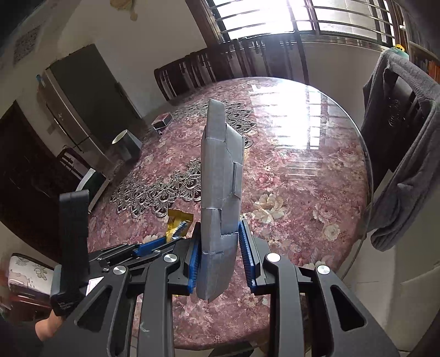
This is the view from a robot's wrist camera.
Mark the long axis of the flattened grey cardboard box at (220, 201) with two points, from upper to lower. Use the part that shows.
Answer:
(222, 99) and (217, 301)
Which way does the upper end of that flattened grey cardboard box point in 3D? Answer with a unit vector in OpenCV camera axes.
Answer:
(0.03, -1.00, -0.03)
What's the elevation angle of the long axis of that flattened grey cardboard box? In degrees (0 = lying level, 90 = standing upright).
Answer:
39 degrees
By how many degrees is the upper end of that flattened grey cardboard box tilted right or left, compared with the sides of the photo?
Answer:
Right by 2 degrees
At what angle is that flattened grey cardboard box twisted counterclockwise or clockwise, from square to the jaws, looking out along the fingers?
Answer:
Clockwise by 1 degree
